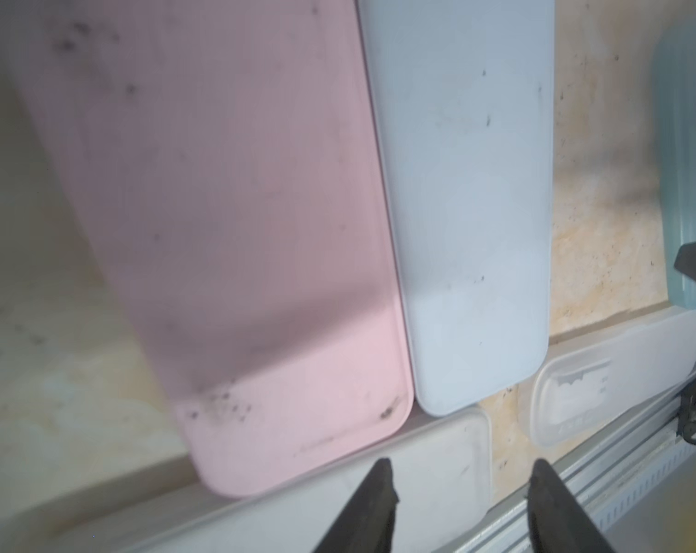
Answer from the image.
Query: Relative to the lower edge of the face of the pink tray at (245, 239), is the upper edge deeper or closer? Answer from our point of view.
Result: closer
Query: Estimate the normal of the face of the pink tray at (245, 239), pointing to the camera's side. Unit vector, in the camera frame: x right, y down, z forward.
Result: [0.21, 0.23, -0.95]
